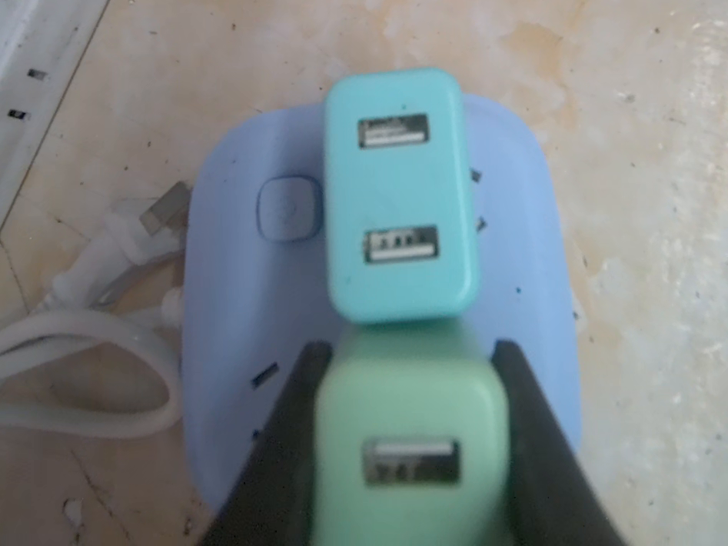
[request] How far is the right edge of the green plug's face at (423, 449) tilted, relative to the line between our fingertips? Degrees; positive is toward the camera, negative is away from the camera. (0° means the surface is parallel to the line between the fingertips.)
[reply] 1
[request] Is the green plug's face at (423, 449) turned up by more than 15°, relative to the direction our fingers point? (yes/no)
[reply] yes
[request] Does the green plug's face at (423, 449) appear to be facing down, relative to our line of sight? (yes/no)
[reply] yes
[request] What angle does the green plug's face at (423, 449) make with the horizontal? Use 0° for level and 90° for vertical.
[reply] 7°
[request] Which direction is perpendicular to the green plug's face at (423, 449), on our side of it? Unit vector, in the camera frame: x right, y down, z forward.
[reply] (-0.09, 0.18, -0.98)
